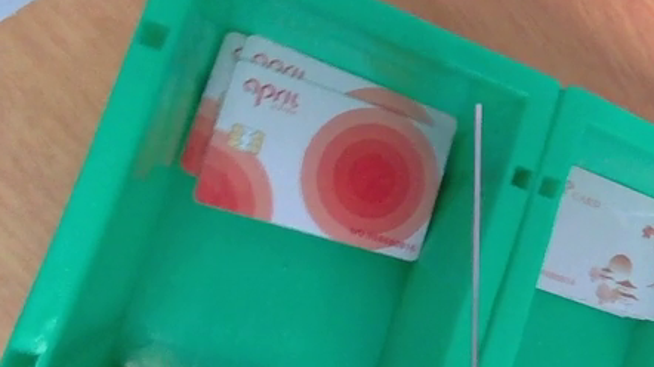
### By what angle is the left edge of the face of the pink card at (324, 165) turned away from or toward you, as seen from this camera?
5 deg toward me

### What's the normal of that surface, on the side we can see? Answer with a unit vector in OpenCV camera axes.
[0.08, -0.04, -1.00]

